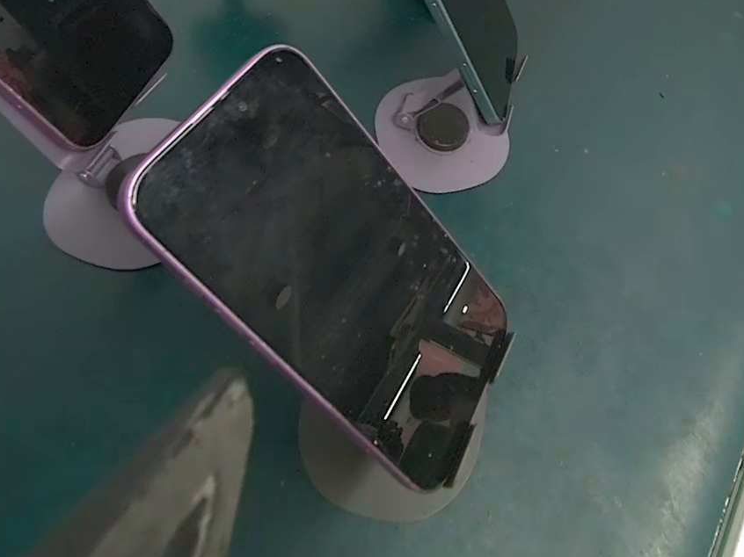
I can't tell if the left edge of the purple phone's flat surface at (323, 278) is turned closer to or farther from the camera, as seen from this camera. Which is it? closer
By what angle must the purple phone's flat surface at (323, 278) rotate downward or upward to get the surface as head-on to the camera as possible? turn it 1° up
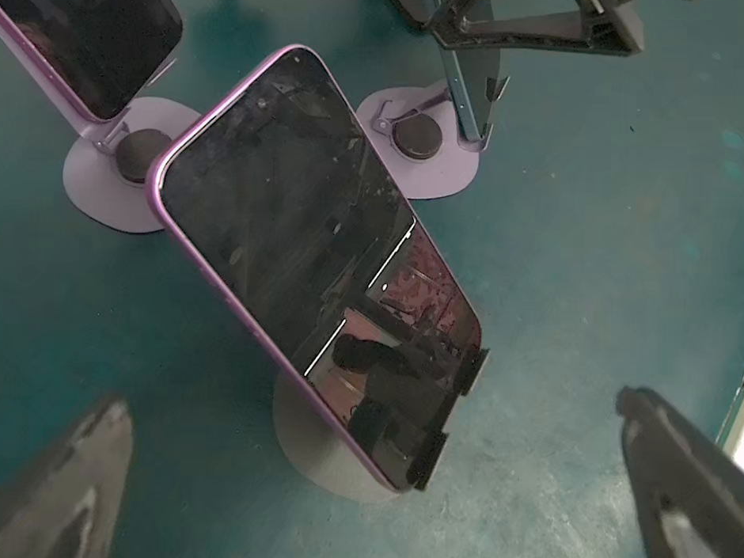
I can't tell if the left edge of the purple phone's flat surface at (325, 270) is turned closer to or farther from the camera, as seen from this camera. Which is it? closer
